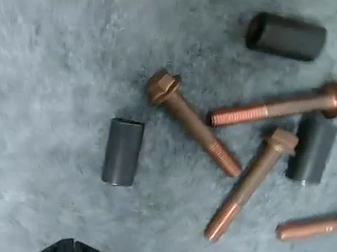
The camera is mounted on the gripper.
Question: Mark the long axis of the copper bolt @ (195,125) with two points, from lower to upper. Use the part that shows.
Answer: (238,175) and (153,75)

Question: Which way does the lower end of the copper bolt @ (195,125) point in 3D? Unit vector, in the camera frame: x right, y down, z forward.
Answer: (0.61, 0.69, 0.38)

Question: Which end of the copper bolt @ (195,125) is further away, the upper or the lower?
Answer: lower

